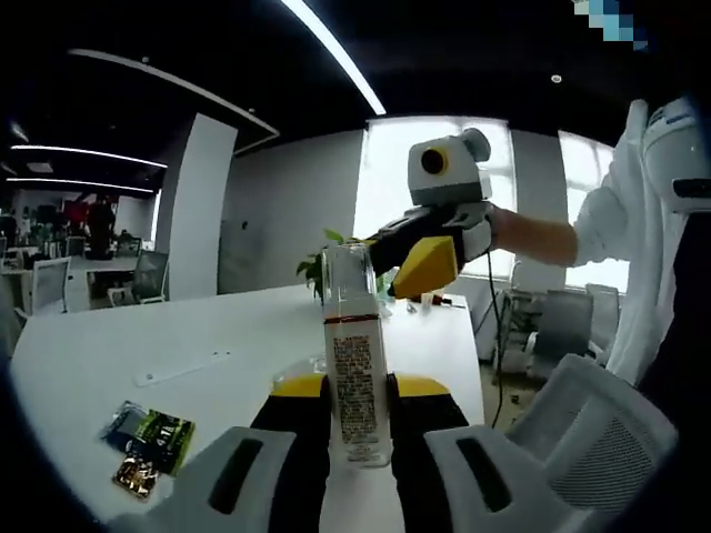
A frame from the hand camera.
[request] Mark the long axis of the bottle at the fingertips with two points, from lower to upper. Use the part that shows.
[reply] 364,468 and 348,243
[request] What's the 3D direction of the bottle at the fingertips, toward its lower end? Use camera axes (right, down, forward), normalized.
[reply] (0.06, 0.98, -0.20)
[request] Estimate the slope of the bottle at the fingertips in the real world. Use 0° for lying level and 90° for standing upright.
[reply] 72 degrees
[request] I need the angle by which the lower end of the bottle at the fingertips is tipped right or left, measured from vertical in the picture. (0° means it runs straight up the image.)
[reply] Right by 4 degrees
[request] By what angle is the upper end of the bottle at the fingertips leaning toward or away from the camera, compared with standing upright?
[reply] Away from the camera by 15 degrees
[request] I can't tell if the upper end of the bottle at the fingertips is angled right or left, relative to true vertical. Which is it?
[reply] Left
